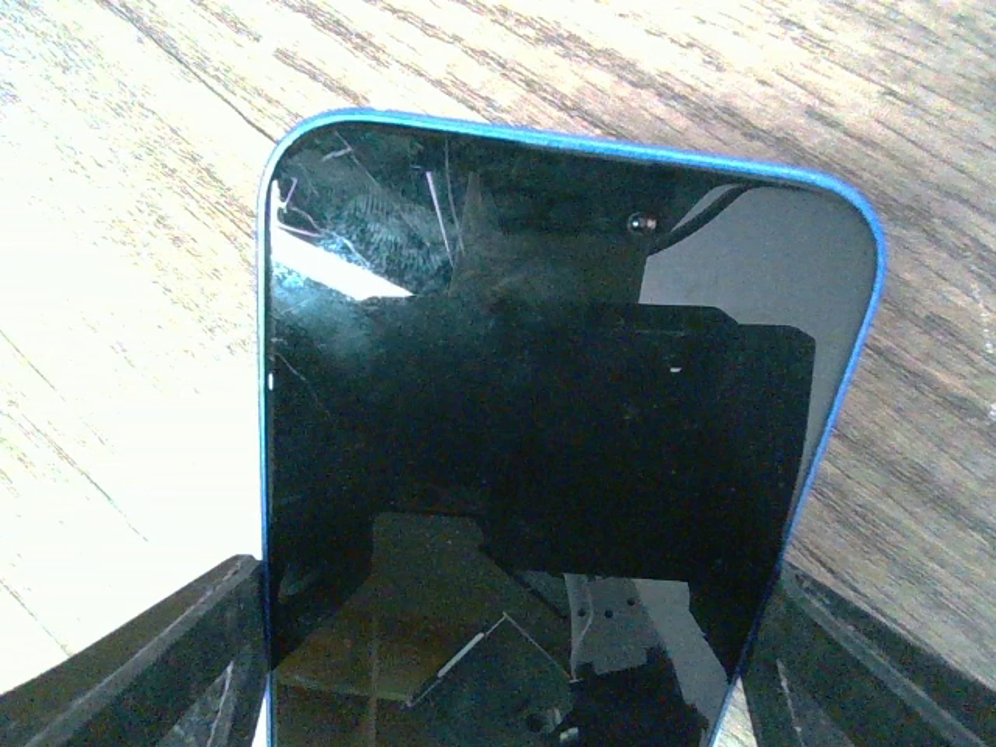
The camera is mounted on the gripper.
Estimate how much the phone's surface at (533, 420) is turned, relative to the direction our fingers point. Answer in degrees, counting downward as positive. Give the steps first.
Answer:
Normal (right, down, forward): (-0.03, 0.33, -0.94)
Fingers: (0.01, -0.42, 0.91)
Result: -6
